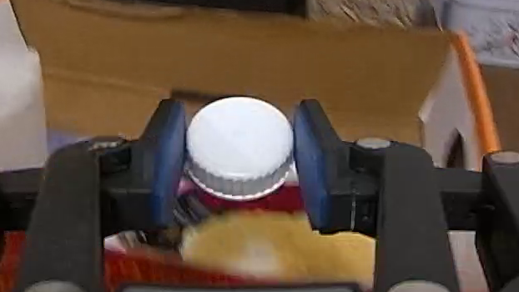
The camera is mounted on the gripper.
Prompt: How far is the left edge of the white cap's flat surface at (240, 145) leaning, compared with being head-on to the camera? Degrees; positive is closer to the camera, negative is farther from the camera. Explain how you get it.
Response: Normal (right, down, forward): (0.03, -0.48, -0.87)
Result: 0

